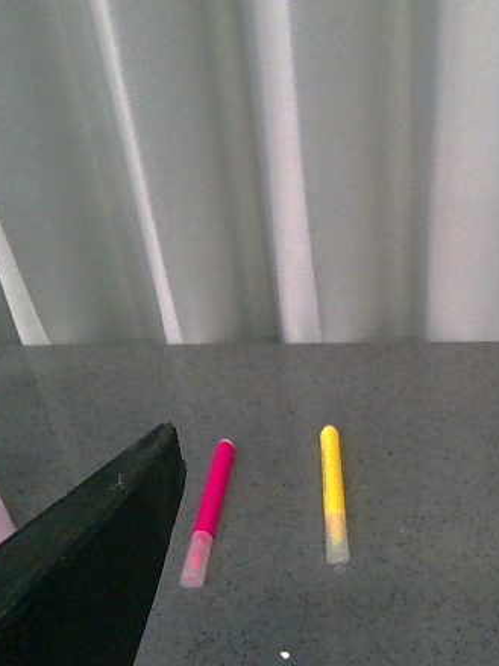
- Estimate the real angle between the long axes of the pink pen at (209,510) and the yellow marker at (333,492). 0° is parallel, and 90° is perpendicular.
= 6°.
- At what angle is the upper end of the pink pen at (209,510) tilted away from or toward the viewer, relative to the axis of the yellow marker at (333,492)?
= 1° toward the viewer.
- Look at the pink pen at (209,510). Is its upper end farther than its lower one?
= Yes.
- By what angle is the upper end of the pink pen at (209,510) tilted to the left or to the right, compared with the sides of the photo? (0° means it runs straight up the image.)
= 15° to the right.
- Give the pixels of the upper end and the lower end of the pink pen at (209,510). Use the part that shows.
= (228,439) and (189,588)
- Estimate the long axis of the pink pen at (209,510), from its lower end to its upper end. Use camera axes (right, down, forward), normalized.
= [0.16, -0.56, 0.81]
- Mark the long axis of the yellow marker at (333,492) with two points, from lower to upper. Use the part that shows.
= (338,563) and (328,425)
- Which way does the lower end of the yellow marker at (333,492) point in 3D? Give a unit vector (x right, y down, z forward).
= [-0.06, 0.57, -0.82]
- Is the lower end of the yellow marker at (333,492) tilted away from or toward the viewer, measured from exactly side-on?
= Toward the viewer.
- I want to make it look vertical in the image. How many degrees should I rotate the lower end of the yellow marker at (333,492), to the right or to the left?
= Turn it 4° to the left.
